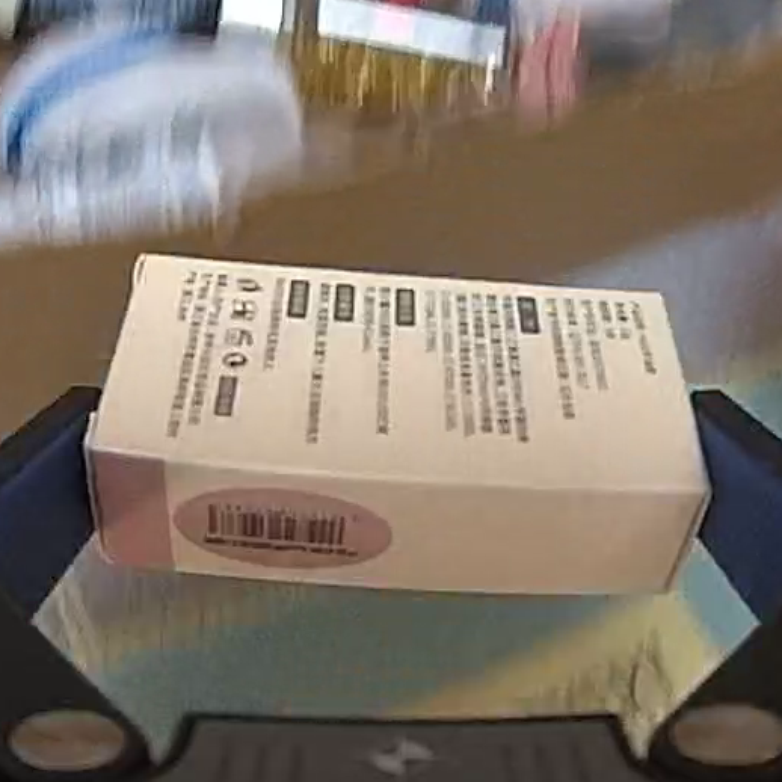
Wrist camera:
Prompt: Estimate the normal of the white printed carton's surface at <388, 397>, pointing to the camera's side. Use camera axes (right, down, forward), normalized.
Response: x=0.08, y=-0.58, z=-0.81

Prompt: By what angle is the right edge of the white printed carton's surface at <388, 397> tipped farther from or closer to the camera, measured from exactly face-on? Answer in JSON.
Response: {"direction": "farther", "degrees": 6}

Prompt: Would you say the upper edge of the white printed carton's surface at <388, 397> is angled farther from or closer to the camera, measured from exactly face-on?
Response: Farther

